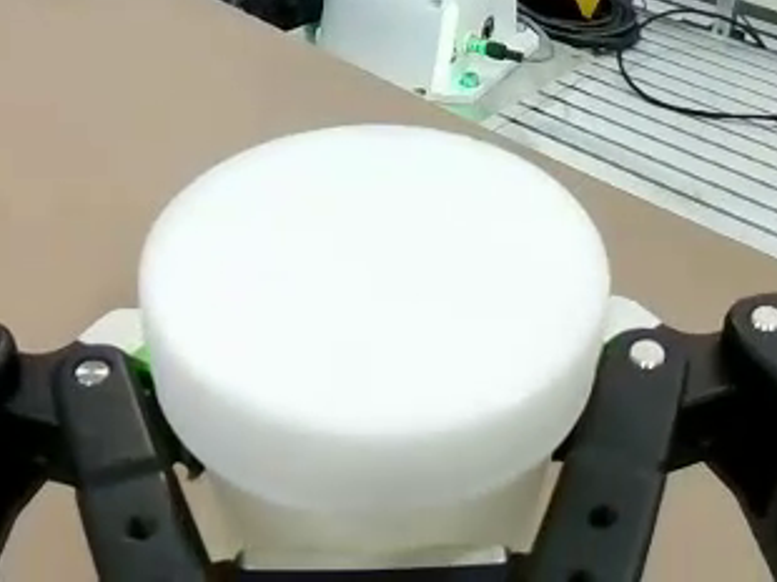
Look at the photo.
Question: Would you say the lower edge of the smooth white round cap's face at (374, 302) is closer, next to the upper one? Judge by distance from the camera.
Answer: yes

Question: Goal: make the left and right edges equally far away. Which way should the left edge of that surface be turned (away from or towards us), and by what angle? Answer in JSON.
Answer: {"turn": "towards", "degrees": 3}

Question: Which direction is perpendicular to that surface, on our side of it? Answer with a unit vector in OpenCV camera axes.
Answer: x=-0.03, y=-0.71, z=-0.70

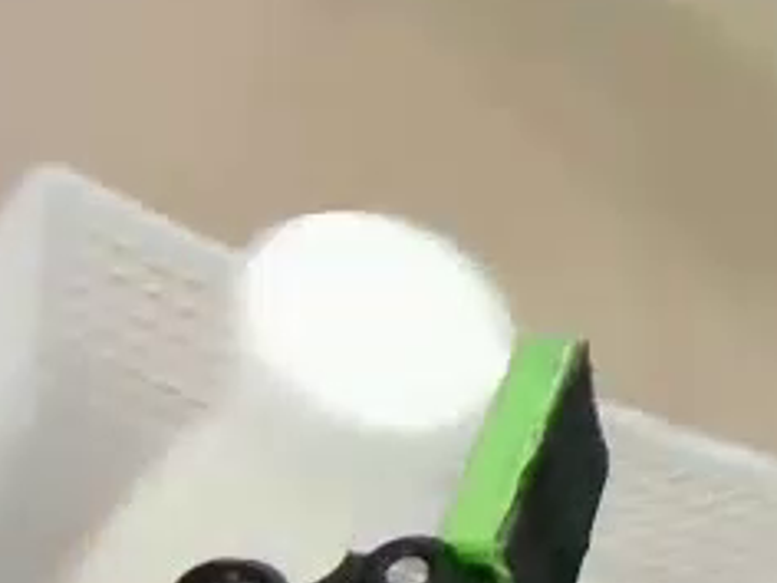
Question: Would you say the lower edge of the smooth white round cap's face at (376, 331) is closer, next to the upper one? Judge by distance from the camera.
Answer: yes

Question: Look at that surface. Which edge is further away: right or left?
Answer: right

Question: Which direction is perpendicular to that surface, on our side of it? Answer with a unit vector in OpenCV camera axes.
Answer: x=0.35, y=-0.63, z=-0.69

